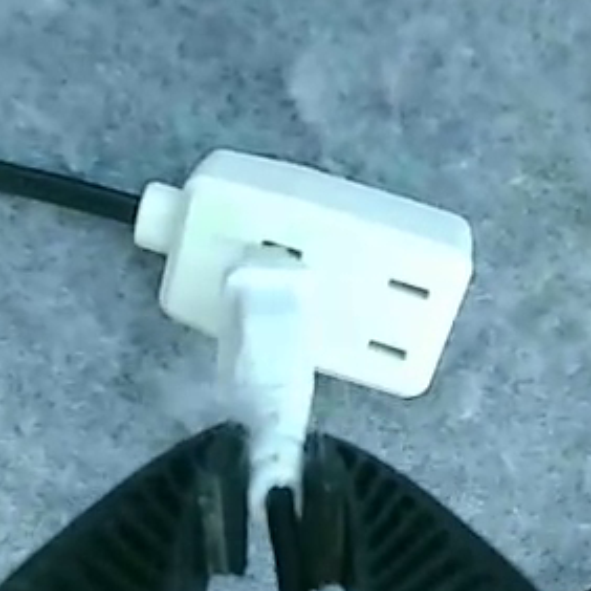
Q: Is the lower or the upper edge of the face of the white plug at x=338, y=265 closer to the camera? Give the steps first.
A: Normal (right, down, forward): (-0.13, 0.41, -0.90)
Result: upper
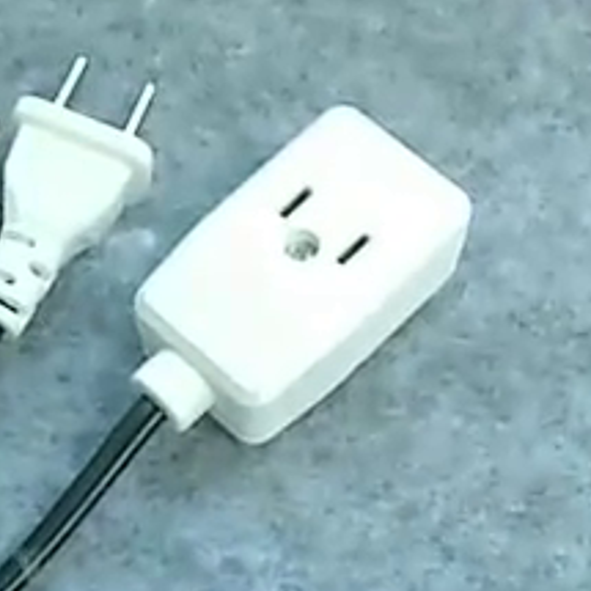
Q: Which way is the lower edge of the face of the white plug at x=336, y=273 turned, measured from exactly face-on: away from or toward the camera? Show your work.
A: Normal (right, down, forward): (0.07, -0.55, -0.83)
Result: toward
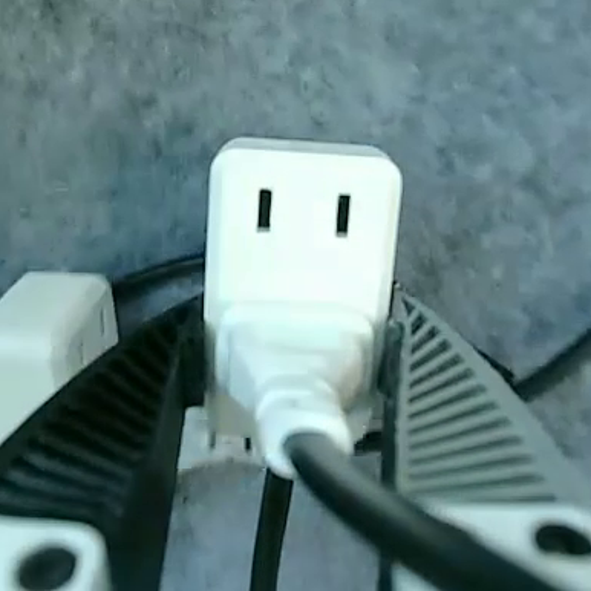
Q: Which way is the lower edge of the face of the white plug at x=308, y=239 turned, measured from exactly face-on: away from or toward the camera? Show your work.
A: Normal (right, down, forward): (-0.09, 0.30, -0.95)
Result: away
